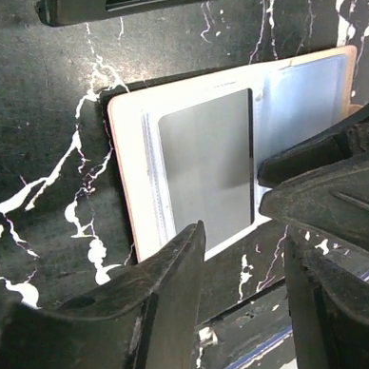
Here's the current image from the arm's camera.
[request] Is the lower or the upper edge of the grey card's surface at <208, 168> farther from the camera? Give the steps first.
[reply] Normal (right, down, forward): (0.55, 0.39, -0.74)
Result: Lower
